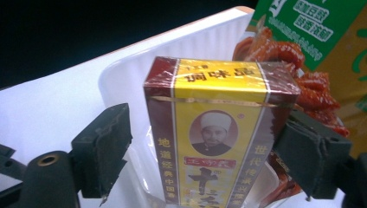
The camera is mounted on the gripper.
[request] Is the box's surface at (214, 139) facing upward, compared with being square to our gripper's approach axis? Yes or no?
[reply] no
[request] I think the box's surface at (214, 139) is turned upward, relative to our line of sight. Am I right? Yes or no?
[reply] no
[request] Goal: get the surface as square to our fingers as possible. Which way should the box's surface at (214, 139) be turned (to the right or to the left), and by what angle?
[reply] turn it to the right by 7 degrees
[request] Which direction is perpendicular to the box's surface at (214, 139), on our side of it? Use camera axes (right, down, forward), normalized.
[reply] [-0.11, 0.66, -0.75]
